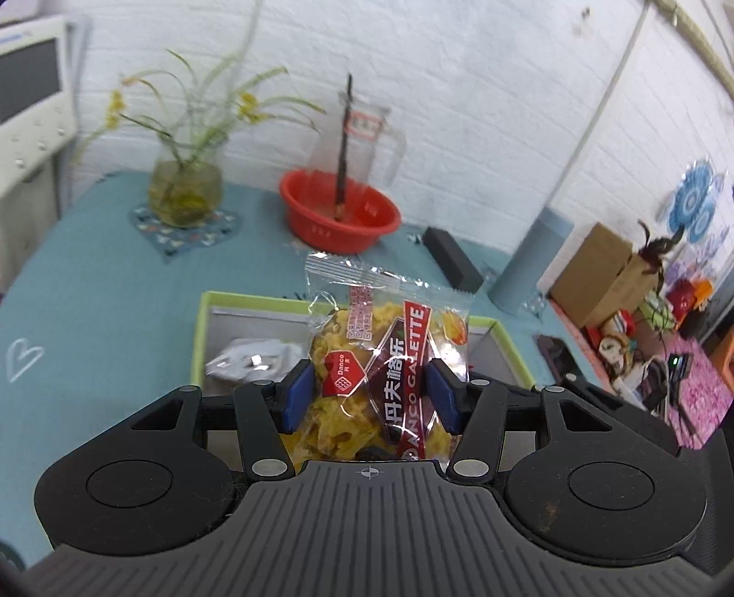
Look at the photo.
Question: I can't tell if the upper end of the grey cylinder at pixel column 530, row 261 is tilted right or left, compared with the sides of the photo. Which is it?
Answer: Right.

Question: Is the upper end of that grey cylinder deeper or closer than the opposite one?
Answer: Closer.

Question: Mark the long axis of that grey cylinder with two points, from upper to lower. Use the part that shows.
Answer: column 559, row 213 and column 499, row 308

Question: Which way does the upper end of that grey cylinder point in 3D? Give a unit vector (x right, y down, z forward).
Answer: [0.33, -0.75, -0.57]

